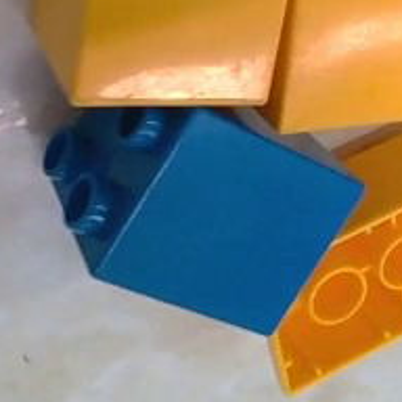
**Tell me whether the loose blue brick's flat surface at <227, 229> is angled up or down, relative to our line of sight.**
Down

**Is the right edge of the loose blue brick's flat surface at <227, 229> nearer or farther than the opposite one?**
Farther

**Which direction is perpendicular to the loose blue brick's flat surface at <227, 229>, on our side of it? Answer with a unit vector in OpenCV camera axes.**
(0.37, 0.52, -0.77)

